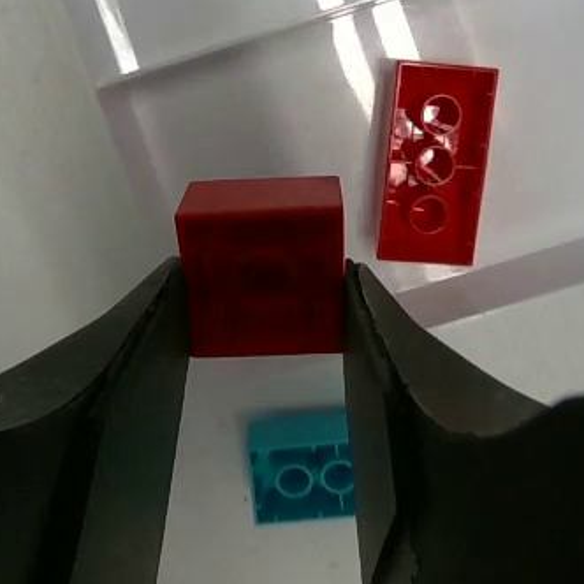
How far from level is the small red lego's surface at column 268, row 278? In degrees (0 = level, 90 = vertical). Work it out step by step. Normal (right, down, forward): (0.01, 0.45, -0.89)
Up: (0.00, 0.35, -0.94)
Result: 6 degrees
